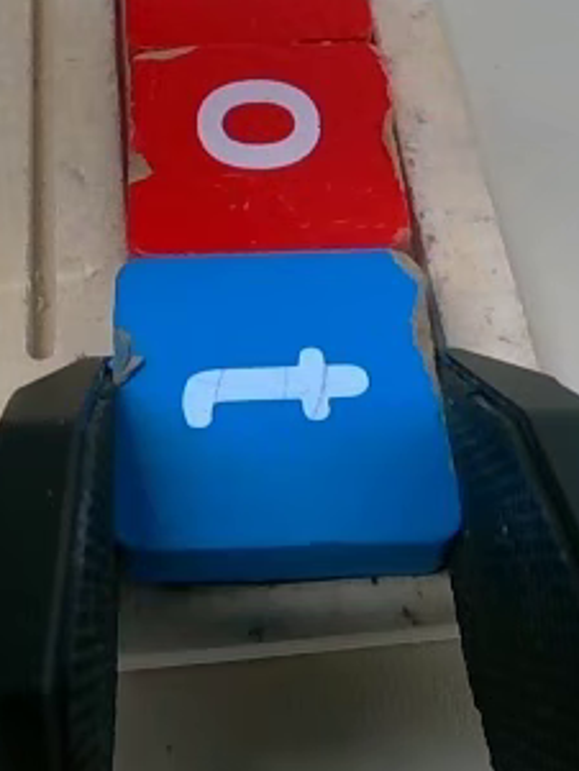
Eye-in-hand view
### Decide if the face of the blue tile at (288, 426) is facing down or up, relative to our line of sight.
Up

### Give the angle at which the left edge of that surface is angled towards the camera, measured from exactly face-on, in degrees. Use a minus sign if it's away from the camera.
1

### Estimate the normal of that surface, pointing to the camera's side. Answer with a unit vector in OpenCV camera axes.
(0.01, -0.49, -0.87)

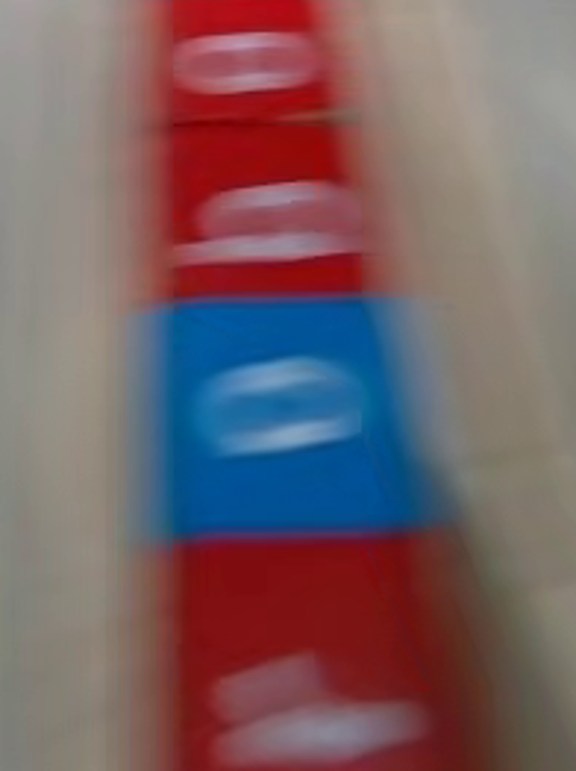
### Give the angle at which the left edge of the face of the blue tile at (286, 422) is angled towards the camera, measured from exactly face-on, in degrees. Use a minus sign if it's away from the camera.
5

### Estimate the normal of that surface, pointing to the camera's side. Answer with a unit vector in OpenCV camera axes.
(0.07, -0.56, -0.83)

